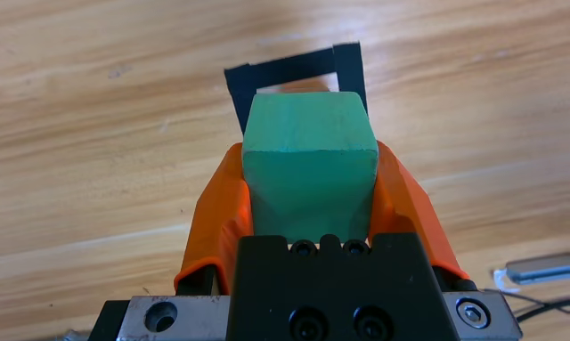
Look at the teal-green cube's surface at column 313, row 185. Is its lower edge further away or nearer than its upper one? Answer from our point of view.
further away
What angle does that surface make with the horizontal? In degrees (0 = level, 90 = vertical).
7°
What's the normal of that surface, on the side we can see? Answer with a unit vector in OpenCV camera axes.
[-0.03, 0.59, -0.81]
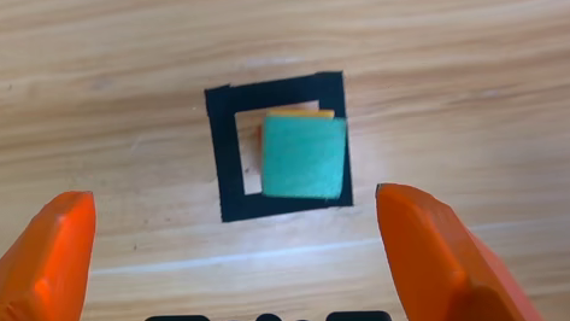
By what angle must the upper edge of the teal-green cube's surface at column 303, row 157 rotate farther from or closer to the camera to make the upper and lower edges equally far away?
turn it 8° farther from the camera
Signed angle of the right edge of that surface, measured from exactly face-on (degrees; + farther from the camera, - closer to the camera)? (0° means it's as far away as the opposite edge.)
3
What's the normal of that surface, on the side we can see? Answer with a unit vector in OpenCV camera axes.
[0.02, 0.14, -0.99]
